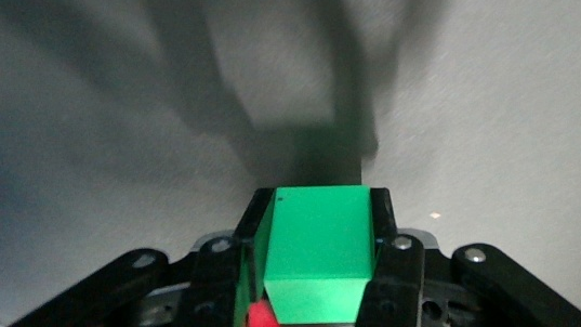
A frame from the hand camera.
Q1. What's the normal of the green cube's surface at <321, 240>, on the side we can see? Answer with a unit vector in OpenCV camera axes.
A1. (-0.12, -0.62, -0.77)

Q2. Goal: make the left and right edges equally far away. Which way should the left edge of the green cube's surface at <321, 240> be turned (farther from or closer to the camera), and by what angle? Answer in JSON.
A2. {"turn": "closer", "degrees": 5}

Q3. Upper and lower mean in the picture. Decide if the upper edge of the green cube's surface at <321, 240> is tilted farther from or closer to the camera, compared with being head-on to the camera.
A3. Farther

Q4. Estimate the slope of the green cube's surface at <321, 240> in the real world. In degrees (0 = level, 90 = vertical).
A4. 89 deg

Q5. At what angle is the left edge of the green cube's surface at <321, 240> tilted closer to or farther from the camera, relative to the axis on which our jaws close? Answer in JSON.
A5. {"direction": "none", "degrees": 0}

